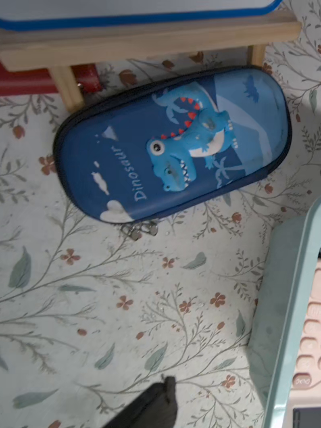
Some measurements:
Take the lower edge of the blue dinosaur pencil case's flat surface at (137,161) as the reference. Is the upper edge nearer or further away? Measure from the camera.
Further away
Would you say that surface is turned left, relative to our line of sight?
Yes
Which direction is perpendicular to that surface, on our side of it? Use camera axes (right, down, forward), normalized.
x=-0.09, y=-0.09, z=-0.99
